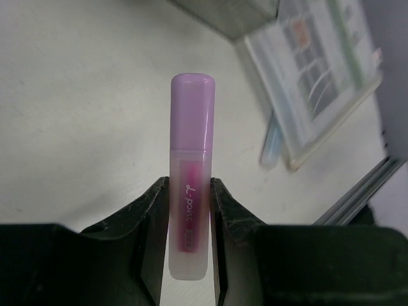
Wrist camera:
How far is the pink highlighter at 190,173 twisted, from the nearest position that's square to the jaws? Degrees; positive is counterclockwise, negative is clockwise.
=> -3
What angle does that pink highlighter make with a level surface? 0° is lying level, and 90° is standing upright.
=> 9°
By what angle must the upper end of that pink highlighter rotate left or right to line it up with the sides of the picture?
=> turn it 2° left
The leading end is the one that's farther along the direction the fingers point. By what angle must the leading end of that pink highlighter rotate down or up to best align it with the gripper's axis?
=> turn it 48° down
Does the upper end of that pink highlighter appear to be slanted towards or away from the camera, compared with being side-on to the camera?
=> towards the camera
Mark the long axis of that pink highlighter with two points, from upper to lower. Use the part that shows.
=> 194,73 and 187,279
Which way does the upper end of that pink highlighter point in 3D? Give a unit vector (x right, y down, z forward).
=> (0.04, -0.99, -0.15)
